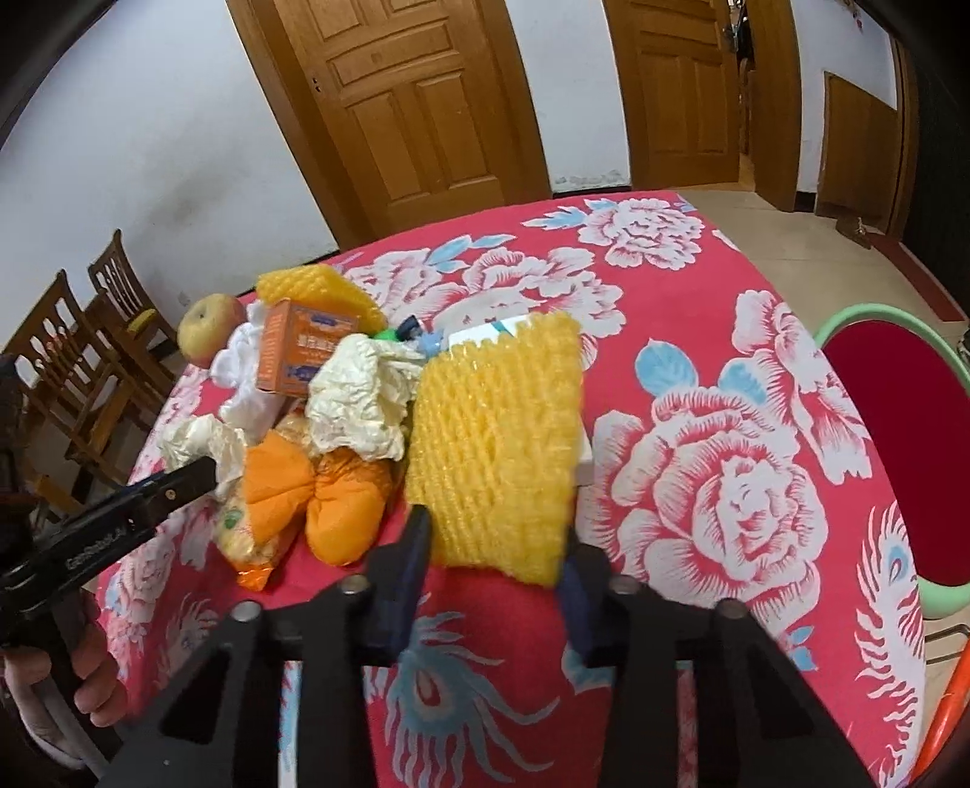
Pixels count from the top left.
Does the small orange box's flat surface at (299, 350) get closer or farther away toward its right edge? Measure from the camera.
farther away
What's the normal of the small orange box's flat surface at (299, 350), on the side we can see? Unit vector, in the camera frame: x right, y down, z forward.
[0.68, 0.03, -0.73]
